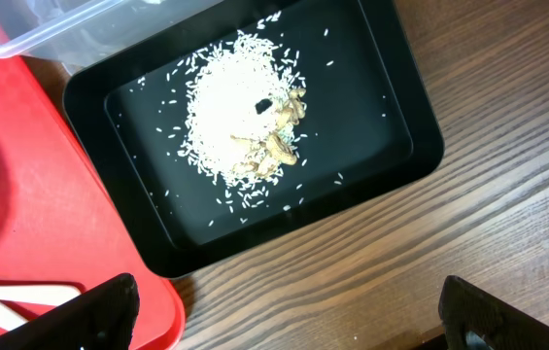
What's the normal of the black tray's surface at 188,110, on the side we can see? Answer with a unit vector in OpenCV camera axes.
(-0.06, 0.16, -0.99)
